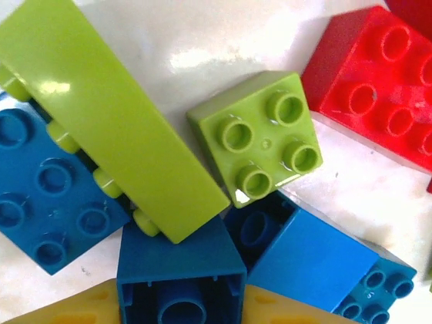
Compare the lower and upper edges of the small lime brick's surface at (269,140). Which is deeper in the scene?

Lower.

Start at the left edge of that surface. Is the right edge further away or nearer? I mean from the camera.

Further away.

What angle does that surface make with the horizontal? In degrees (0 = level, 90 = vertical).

4°.

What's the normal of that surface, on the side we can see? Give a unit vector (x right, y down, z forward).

x=0.27, y=0.22, z=-0.94

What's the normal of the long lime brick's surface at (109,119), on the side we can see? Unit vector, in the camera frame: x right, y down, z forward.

x=0.25, y=0.31, z=-0.92

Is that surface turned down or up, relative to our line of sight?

Down.

